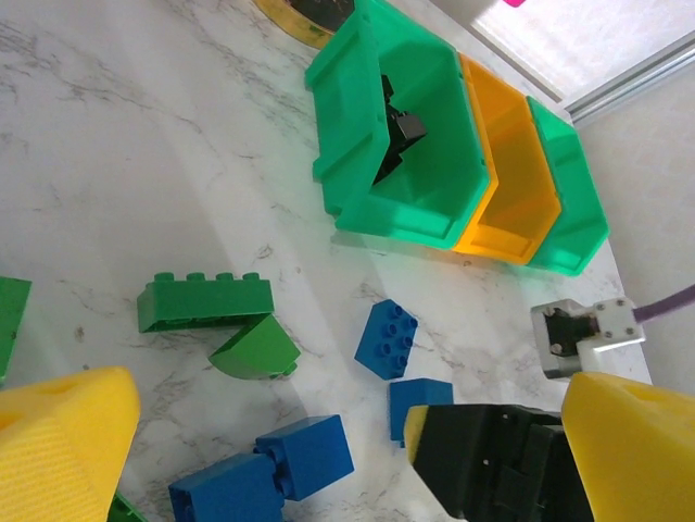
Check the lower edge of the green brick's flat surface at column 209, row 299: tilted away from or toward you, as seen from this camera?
toward
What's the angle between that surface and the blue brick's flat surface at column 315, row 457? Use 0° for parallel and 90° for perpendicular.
1°
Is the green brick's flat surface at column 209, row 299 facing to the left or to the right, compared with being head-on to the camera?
right
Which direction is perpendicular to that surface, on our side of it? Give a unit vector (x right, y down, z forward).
[0.60, -0.34, -0.72]
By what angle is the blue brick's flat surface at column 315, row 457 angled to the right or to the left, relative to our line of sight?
34° right
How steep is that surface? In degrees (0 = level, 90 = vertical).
0°
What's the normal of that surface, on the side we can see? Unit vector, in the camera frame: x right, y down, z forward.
[0.61, -0.32, -0.72]
